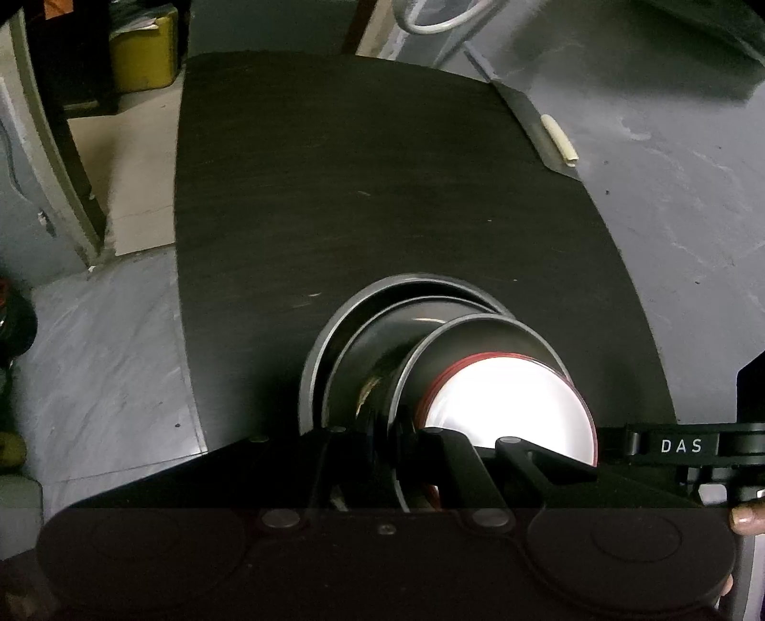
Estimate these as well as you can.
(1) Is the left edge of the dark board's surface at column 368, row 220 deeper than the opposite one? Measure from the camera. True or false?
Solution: false
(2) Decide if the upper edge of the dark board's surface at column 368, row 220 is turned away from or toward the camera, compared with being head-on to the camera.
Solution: away
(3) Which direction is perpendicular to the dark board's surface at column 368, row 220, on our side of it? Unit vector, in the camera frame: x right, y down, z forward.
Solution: [0.35, -0.36, -0.87]
